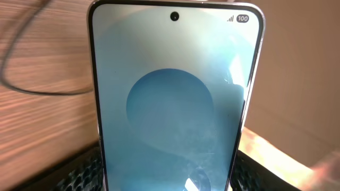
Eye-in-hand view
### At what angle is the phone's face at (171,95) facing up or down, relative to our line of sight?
down by 19 degrees

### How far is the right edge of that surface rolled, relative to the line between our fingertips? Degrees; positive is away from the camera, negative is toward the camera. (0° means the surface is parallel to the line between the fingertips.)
-2

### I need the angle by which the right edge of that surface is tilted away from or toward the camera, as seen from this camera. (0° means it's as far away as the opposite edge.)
toward by 1 degree

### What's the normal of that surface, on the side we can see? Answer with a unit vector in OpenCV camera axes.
x=-0.03, y=0.33, z=-0.94

